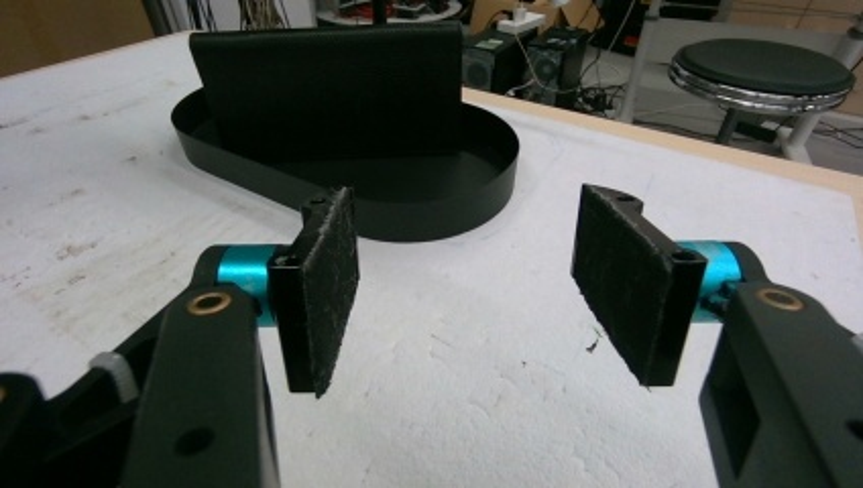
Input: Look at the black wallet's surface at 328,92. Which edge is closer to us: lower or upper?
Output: upper
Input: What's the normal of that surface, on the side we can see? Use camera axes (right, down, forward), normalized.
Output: x=0.05, y=0.60, z=-0.79
